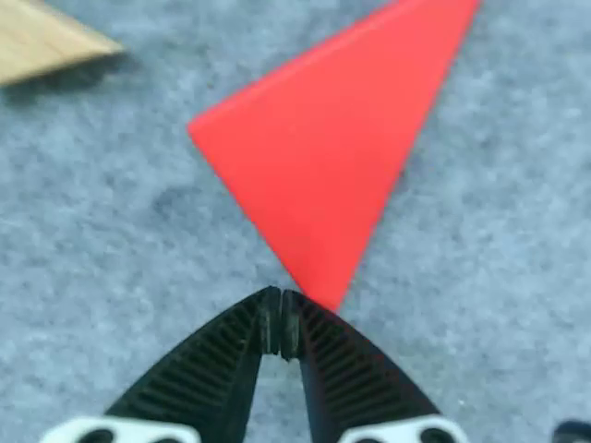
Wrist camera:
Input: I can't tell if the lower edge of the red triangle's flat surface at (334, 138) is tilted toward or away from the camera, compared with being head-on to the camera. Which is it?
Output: away
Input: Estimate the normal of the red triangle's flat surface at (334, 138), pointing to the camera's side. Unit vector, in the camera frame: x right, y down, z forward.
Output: (0.01, 0.49, -0.87)
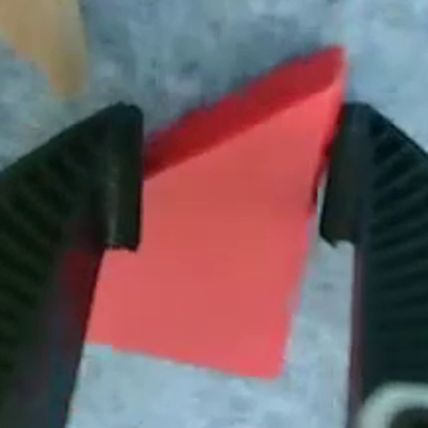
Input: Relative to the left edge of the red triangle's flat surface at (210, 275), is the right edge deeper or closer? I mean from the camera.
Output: closer
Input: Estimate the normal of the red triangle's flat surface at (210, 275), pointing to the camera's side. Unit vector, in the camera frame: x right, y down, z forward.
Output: (-0.09, 0.81, -0.57)
